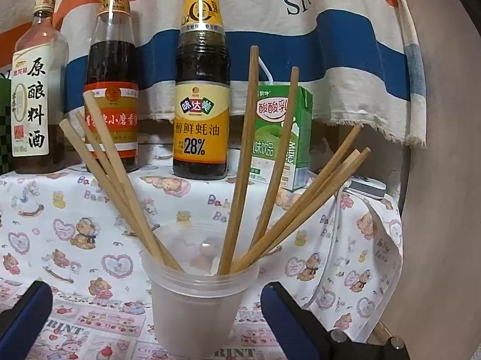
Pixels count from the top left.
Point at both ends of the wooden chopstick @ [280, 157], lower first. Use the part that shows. [255, 246] and [296, 66]
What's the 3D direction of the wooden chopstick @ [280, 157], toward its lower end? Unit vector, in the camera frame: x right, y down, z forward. [-0.22, 0.94, 0.26]
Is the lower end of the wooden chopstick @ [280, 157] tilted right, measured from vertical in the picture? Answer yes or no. no
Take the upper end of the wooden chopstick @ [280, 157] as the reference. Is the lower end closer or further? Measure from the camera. further
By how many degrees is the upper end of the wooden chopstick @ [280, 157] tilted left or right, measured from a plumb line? right by 8°
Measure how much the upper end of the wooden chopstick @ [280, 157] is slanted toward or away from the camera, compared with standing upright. toward by 6°
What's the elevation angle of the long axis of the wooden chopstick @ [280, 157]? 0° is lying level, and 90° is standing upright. 80°
